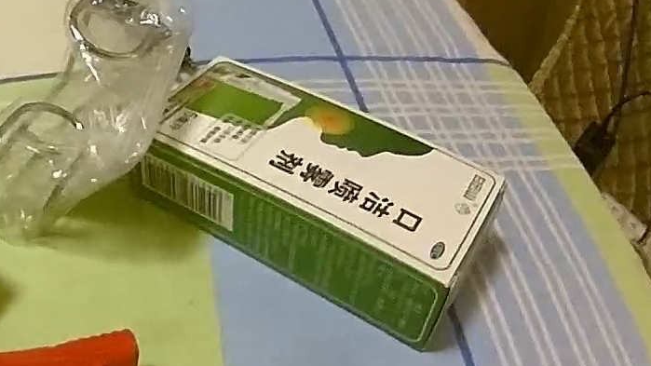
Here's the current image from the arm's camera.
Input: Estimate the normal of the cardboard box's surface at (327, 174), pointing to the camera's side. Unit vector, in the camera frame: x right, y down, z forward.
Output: (0.12, -0.73, -0.67)
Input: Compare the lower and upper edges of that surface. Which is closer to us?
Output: lower
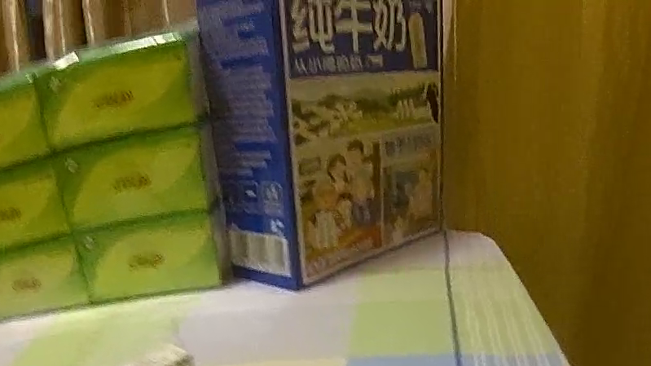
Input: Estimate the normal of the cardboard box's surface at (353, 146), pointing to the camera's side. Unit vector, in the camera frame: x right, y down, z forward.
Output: (0.73, 0.09, -0.68)
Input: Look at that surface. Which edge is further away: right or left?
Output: right
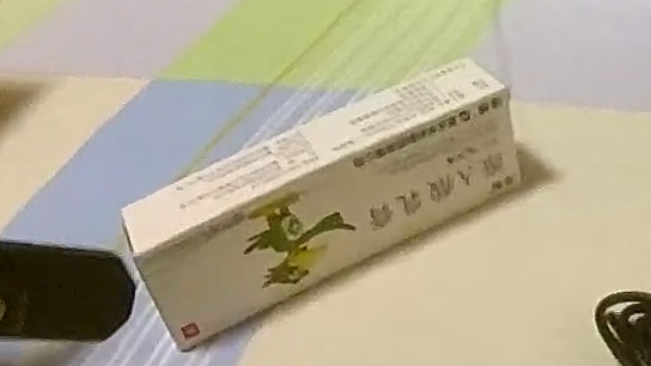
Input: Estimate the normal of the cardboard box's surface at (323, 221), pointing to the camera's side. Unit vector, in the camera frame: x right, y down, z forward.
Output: (0.33, 0.43, -0.84)
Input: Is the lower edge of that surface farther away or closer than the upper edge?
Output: farther away
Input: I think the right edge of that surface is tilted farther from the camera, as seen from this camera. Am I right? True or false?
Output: true
